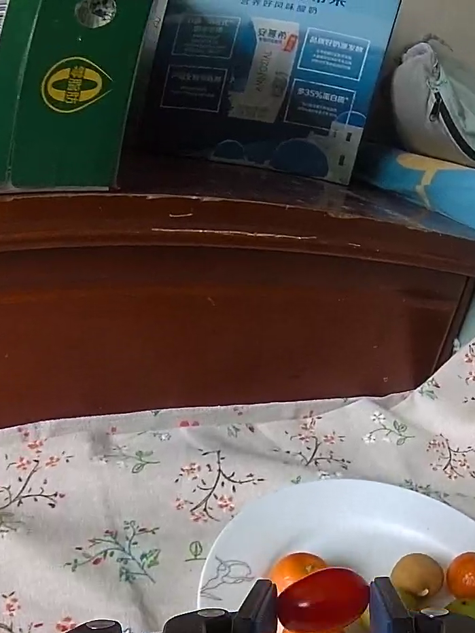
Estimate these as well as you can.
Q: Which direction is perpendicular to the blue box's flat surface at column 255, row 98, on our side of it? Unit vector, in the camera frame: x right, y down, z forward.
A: [-0.14, 0.35, -0.93]
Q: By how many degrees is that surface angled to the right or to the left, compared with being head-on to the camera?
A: 7 deg left.
